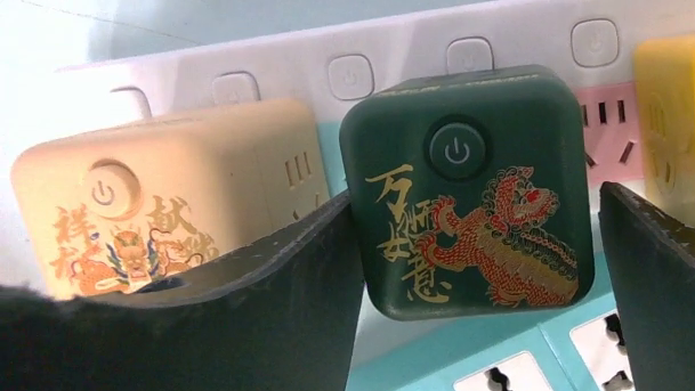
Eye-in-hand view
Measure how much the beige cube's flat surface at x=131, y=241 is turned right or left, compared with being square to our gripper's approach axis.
5 deg left
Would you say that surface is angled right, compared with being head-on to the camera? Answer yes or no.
no
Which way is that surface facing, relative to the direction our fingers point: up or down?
up
